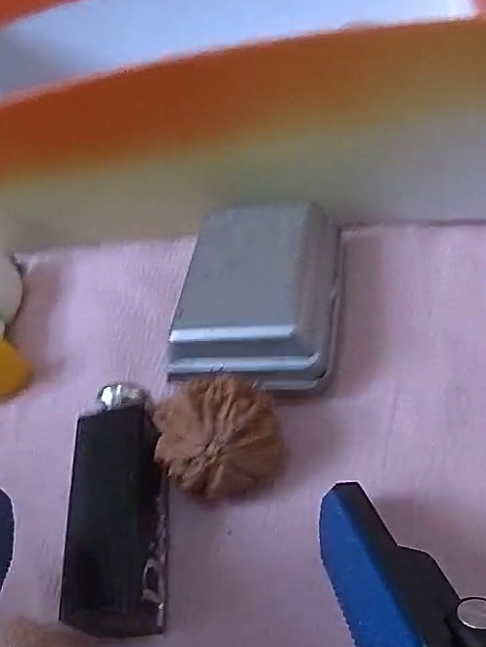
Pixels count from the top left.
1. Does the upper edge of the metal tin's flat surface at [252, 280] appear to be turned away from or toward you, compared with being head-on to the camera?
away
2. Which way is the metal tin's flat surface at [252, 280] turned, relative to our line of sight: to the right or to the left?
left
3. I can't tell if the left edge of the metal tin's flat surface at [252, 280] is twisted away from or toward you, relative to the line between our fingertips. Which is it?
away
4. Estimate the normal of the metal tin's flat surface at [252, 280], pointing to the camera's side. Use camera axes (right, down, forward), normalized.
[-0.24, -0.62, -0.74]
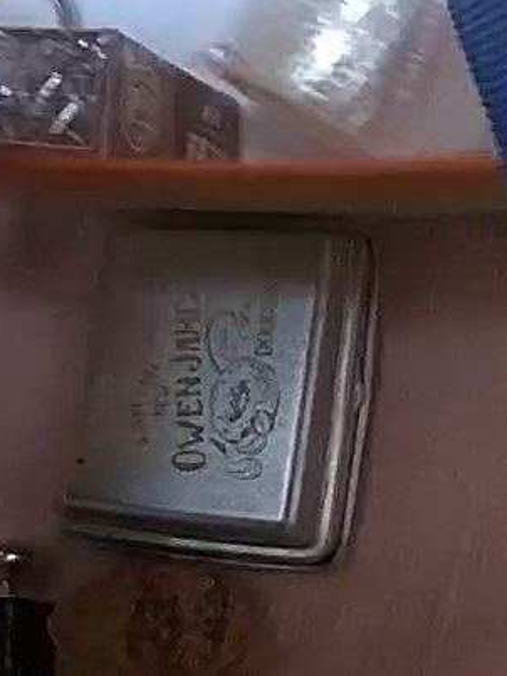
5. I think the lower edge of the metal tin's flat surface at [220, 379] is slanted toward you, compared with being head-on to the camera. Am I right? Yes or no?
yes
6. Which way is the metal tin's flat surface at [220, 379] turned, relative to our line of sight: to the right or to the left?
left
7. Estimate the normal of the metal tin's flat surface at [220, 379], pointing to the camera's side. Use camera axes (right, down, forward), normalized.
[-0.24, -0.23, -0.94]
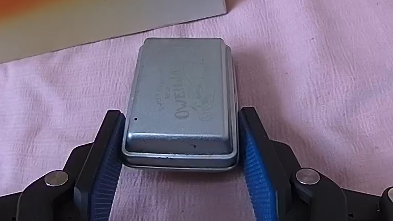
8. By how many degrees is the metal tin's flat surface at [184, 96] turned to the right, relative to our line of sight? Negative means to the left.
-6
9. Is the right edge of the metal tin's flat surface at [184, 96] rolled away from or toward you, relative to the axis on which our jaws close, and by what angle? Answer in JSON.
{"direction": "toward", "degrees": 6}
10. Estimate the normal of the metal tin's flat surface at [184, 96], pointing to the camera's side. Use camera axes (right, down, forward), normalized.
[-0.06, -0.50, -0.87]
